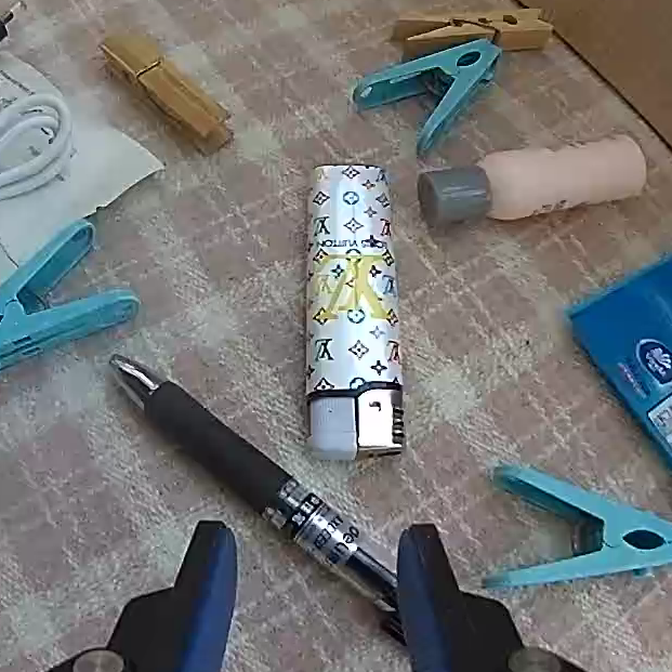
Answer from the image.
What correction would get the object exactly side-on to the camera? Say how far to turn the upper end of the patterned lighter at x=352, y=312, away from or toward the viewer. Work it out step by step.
Ends: upper x=348, y=165; lower x=355, y=459
Axis, lower to upper (right, down, forward): x=-0.01, y=-0.92, z=0.40
Result: Turn it toward the viewer by 27°
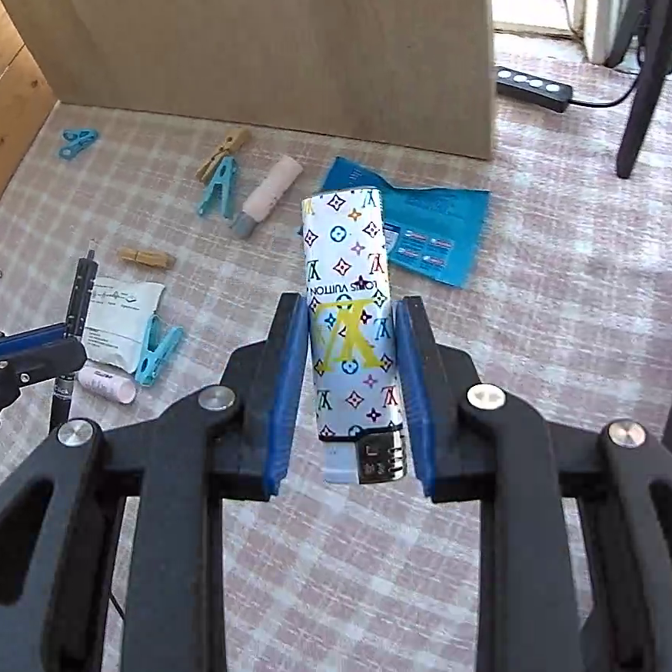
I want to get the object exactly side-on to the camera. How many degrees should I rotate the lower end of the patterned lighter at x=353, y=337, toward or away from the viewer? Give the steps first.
Ends: lower x=368, y=483; upper x=339, y=190
Axis, upper to lower (right, down, forward): x=0.09, y=1.00, z=0.01
Result: Turn it toward the viewer by 1°
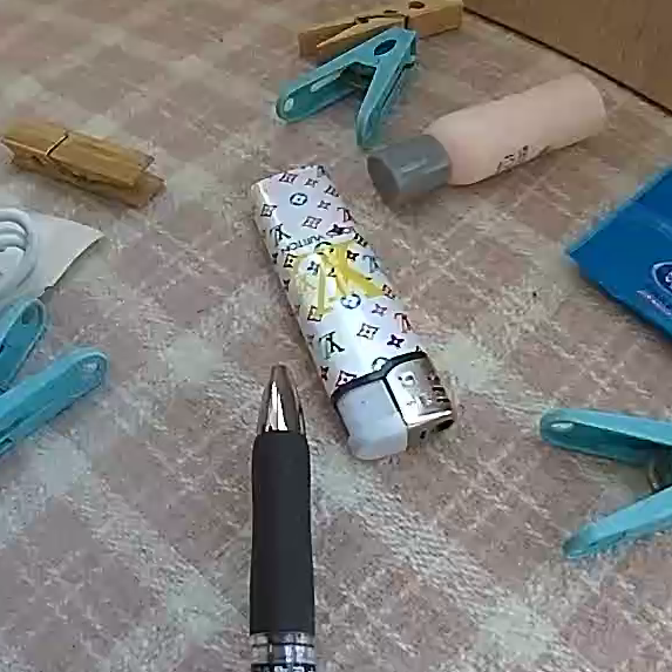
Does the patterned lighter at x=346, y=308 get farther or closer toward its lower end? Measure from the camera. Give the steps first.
Ends: lower x=412, y=446; upper x=276, y=172
Axis, upper to lower (right, down, forward): x=0.35, y=0.76, z=-0.54
Result: Closer
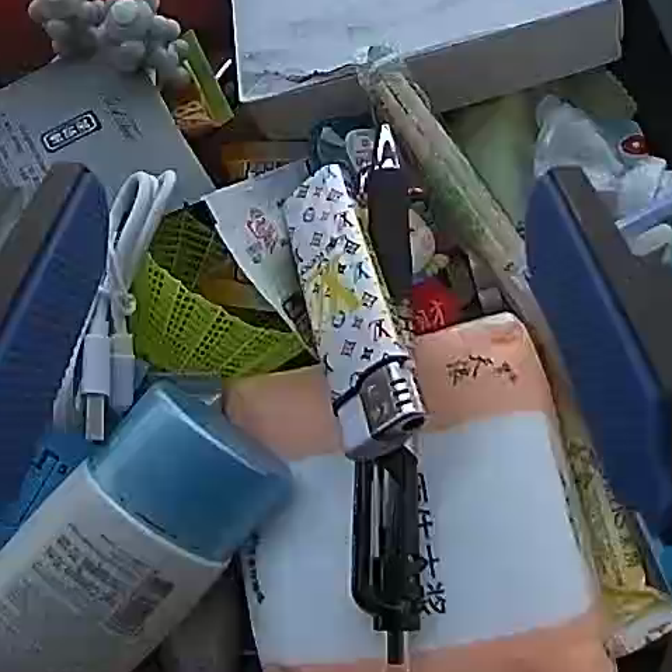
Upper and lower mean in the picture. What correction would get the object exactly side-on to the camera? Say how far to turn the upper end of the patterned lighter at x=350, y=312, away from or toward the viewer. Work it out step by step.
Ends: upper x=308, y=171; lower x=392, y=452
Axis, lower to upper (right, down, forward): x=-0.23, y=-0.86, z=0.46
Result: Turn it toward the viewer by 30°
